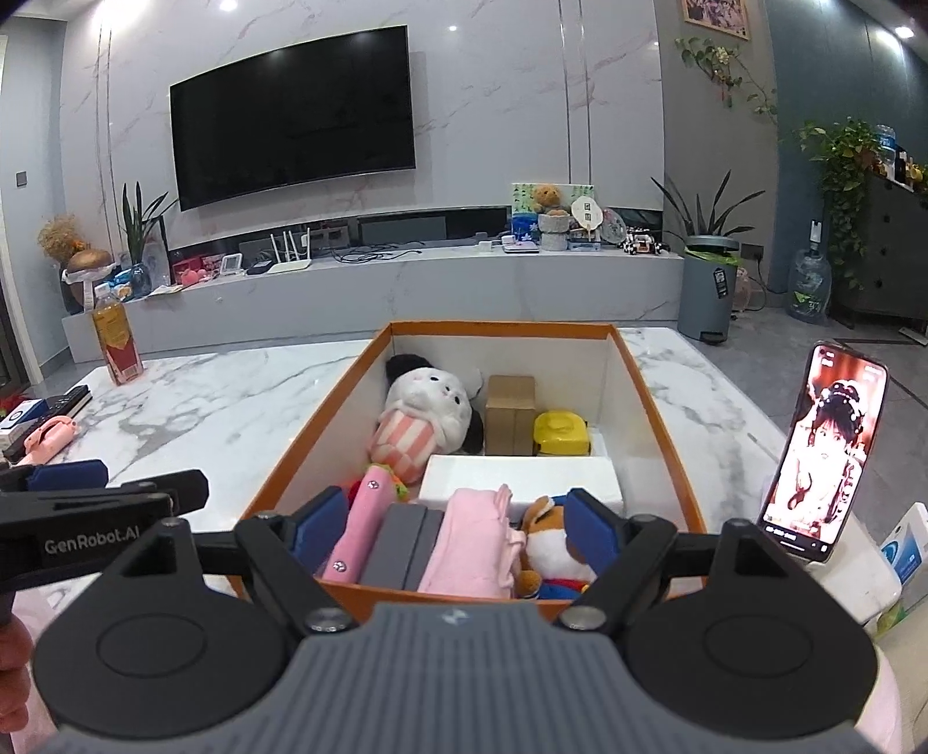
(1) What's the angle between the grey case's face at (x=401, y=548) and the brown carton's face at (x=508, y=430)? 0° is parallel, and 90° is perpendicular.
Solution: 87°
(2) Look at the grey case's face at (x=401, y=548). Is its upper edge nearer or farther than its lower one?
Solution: Farther
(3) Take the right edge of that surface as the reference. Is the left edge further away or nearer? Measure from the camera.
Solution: Further away
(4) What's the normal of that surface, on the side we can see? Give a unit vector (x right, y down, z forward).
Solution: [-0.09, -0.93, -0.35]
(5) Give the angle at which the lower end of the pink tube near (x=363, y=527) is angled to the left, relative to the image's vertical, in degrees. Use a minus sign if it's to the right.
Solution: 21
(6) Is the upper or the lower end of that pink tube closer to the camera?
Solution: The lower end
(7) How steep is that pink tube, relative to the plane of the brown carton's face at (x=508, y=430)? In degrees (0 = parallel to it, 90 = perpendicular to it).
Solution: 87°
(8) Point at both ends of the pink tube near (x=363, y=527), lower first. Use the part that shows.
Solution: (x=340, y=587) and (x=386, y=468)
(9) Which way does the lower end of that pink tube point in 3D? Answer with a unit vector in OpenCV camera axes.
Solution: [-0.10, 0.45, -0.89]
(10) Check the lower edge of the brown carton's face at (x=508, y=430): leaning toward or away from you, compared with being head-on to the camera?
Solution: Away from me
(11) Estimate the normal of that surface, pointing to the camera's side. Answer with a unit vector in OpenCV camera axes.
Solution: [-0.14, 0.41, -0.90]
